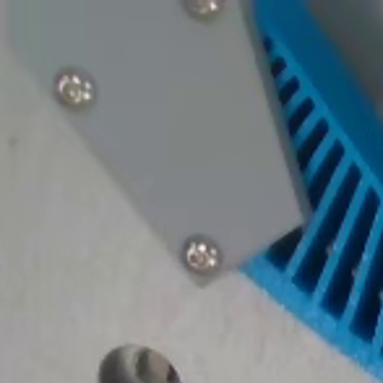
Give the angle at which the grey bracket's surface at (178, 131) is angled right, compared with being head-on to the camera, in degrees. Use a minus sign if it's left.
-19

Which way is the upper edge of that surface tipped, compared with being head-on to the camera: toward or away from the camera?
Toward

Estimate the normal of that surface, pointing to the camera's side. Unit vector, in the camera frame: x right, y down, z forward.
x=-0.31, y=0.21, z=-0.93

